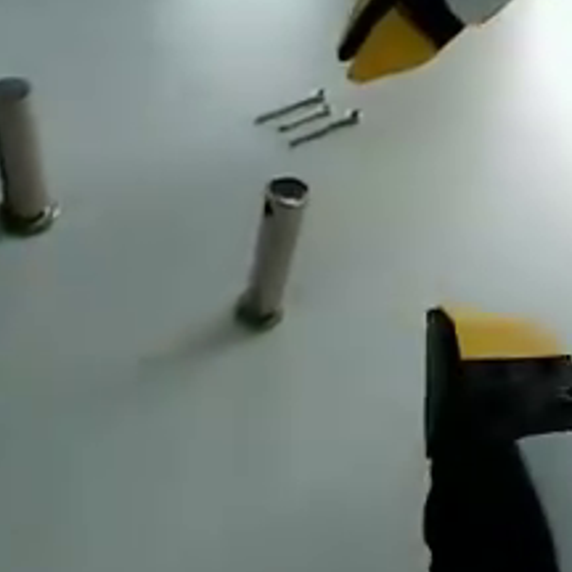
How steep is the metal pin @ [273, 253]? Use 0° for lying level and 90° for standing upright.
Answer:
88°
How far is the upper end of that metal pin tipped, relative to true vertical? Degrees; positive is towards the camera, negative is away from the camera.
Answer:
-1
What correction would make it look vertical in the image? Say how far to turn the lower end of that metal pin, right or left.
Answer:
turn it right by 12°
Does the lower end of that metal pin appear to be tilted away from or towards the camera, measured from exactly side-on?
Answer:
away from the camera
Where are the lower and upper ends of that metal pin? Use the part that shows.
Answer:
[256, 329] and [288, 176]
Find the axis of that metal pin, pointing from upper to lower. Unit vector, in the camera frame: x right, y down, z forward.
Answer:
(-0.15, 0.63, 0.76)
